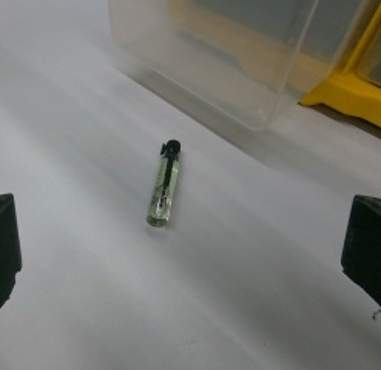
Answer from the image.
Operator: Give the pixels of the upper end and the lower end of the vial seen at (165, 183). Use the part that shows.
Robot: (175, 139) and (155, 226)
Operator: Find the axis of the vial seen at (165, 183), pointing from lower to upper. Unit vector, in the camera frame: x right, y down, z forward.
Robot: [0.12, -0.76, 0.63]
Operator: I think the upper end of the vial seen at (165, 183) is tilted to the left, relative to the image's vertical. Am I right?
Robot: no
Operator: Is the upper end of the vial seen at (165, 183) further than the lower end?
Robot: yes
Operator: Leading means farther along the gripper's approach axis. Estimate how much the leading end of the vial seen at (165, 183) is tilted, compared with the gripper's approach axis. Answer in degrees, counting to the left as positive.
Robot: -13
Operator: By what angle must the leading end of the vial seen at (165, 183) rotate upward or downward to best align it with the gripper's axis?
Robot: turn it 33° down
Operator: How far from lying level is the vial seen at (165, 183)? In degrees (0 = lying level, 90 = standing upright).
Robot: 0°
